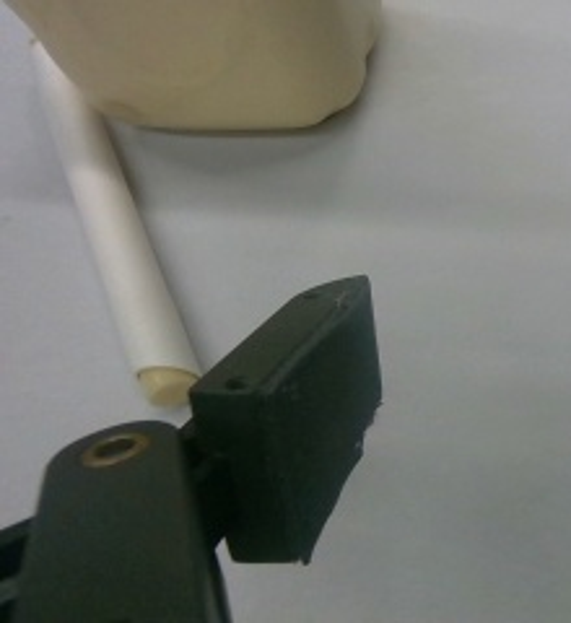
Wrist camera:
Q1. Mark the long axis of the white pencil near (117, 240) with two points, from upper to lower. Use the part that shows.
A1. (48, 45) and (175, 406)

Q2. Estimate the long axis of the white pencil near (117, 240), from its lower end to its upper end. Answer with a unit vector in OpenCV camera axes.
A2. [-0.33, -0.76, 0.57]

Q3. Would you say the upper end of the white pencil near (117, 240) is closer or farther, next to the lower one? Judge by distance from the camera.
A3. farther

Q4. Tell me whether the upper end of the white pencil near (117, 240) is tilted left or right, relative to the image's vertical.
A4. left

